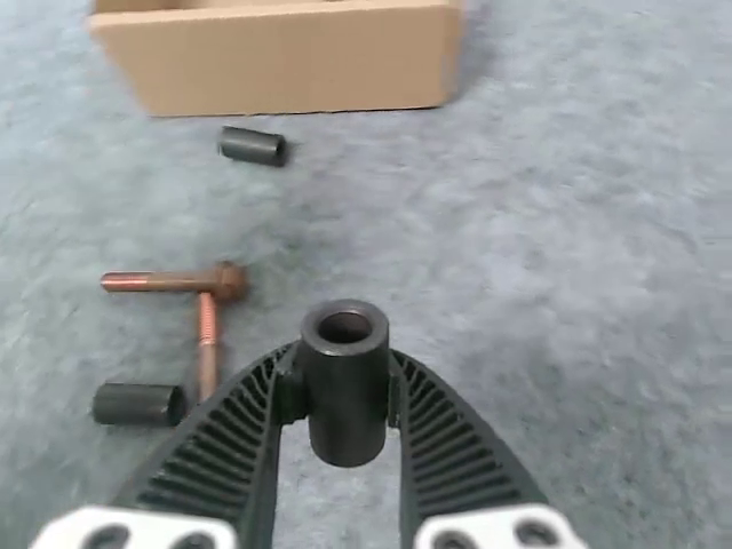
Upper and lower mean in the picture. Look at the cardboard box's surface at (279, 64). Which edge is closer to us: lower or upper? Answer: the upper edge
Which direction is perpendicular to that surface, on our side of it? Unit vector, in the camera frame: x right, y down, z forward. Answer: x=-0.03, y=0.89, z=-0.45
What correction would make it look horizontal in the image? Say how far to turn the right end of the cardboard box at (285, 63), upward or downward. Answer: turn it downward by 1°
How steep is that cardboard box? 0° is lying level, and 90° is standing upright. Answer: 1°
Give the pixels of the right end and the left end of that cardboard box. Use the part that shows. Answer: (459, 60) and (96, 66)
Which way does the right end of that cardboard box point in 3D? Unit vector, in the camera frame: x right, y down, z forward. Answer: x=1.00, y=0.01, z=-0.05
